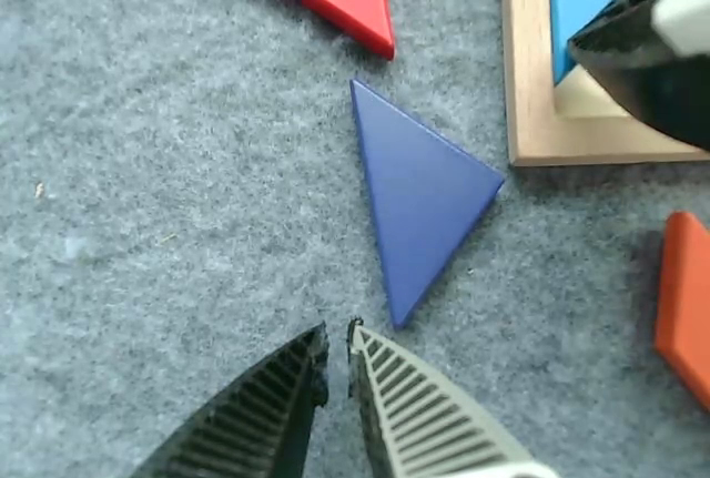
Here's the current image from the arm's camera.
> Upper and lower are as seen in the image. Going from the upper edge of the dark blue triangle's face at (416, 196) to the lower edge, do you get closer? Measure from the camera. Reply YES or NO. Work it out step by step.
Normal (right, down, forward): x=-0.06, y=-0.10, z=-0.99
Result: YES
